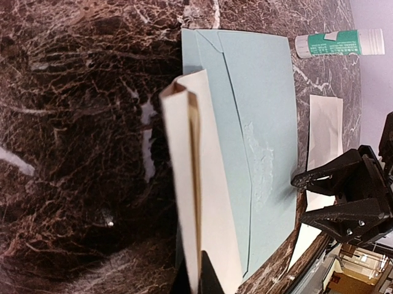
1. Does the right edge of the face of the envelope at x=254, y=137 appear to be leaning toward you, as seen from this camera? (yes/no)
no
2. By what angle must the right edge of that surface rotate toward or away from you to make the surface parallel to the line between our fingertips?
turn it toward me by 38°
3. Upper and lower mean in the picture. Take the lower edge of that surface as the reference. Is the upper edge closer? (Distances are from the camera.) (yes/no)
yes
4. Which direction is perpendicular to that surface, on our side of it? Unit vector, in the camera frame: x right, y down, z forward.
(0.62, 0.13, -0.77)
